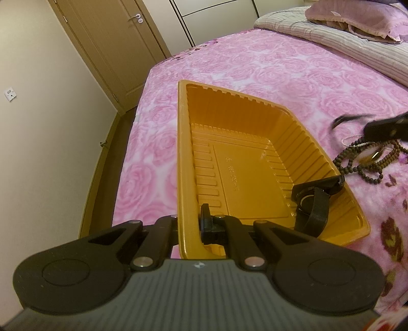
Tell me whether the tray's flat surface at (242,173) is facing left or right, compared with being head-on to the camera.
right
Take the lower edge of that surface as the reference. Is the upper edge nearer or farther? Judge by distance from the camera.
farther
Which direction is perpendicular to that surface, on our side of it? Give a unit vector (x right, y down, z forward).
(0.29, -0.69, -0.67)
